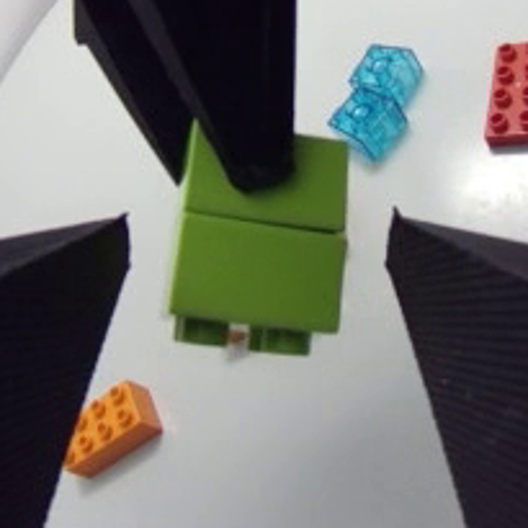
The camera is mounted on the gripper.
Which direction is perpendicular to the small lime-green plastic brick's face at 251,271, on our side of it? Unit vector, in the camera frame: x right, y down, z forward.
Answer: x=0.10, y=-0.04, z=-0.99
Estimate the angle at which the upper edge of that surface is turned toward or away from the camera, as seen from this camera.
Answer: 1° away from the camera
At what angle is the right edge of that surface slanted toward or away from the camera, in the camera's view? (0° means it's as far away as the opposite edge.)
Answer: 5° away from the camera
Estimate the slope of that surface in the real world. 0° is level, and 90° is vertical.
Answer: 46°
